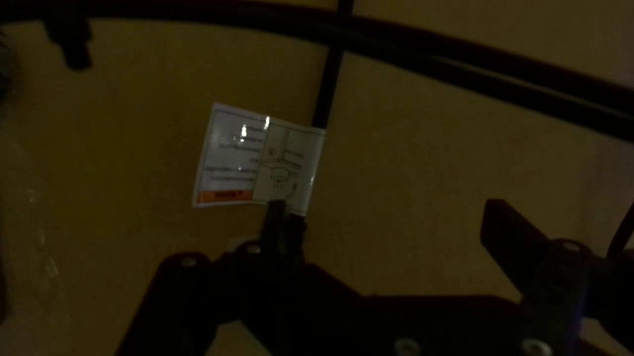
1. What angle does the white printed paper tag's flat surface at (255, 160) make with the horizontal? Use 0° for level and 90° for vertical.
1 degree.
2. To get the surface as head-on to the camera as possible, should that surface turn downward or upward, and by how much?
Turn it 5 degrees upward.
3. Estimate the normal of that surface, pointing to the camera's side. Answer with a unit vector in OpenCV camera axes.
x=0.25, y=0.14, z=-0.96
